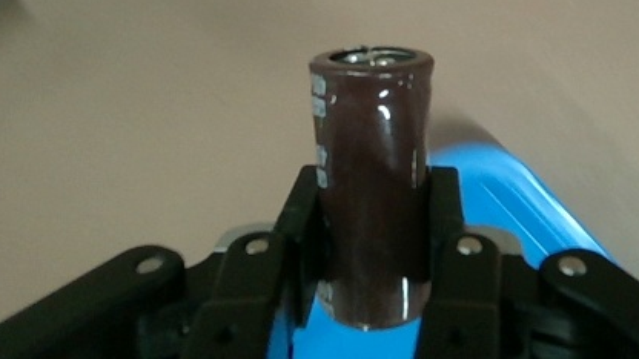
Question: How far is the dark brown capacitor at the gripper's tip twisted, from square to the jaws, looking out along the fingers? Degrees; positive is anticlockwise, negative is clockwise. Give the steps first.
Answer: Ends: lower (x=378, y=329); upper (x=372, y=46)
Axis, upper to lower (right, down, forward): (0.05, 0.92, 0.39)
Fingers: (0.15, -0.37, 0.92)
Result: 0

